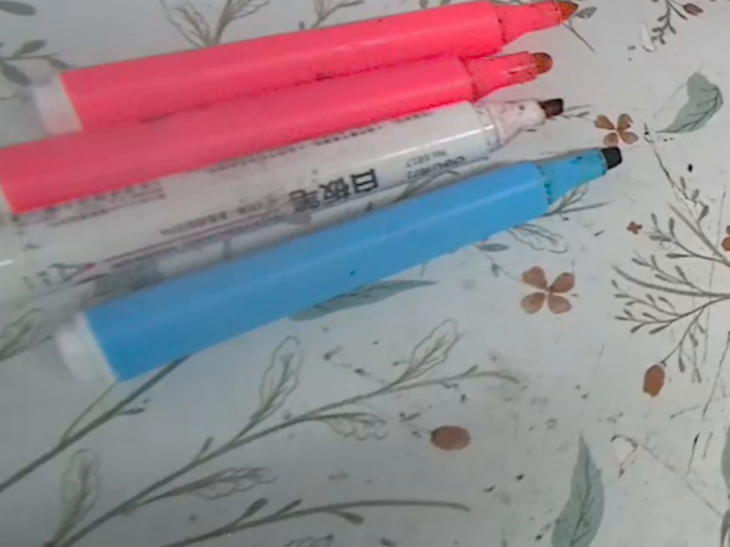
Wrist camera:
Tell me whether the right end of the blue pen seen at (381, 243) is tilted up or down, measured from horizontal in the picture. up
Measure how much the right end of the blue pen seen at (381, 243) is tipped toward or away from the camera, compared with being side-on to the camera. 11° away from the camera
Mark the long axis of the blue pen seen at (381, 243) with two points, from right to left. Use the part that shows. (619, 154) and (65, 363)
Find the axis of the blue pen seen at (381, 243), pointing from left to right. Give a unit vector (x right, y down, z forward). x=0.91, y=-0.39, z=0.15
